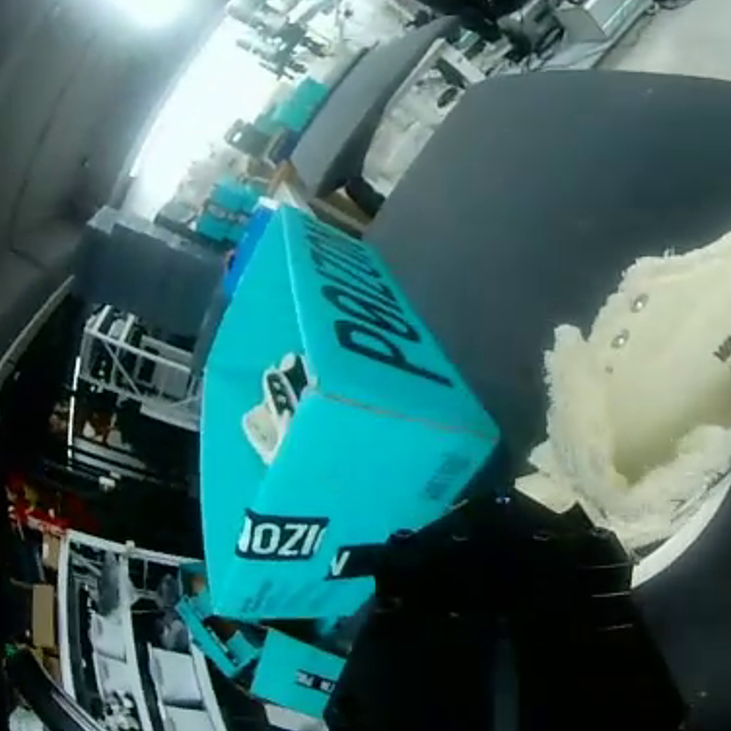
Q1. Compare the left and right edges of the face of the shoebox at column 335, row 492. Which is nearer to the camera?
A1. the left edge

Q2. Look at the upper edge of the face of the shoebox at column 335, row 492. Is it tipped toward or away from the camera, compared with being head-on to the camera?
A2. toward the camera

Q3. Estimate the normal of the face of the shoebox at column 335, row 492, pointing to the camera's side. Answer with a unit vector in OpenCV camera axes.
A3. (0.29, 0.53, -0.80)

